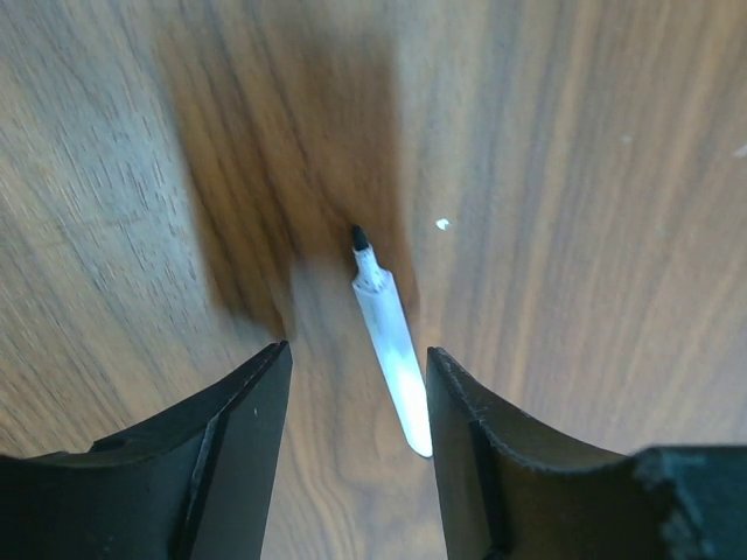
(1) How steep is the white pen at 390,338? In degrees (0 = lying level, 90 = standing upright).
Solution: 2°
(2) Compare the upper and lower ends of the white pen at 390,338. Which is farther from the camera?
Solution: the lower end
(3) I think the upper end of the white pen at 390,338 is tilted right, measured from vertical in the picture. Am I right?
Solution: no
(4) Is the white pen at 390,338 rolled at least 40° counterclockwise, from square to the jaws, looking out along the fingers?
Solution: no
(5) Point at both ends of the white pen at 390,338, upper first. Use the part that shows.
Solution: 354,226 and 429,457
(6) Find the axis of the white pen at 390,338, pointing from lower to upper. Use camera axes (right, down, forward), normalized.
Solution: [-0.26, -0.80, -0.54]
